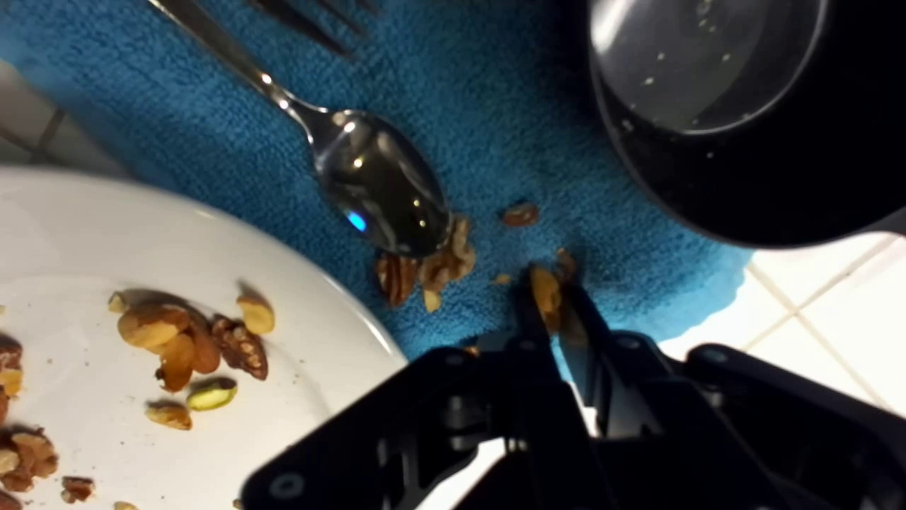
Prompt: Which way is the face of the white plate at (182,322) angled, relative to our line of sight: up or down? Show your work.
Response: Normal (right, down, forward): x=0.02, y=0.55, z=-0.83
Result: down

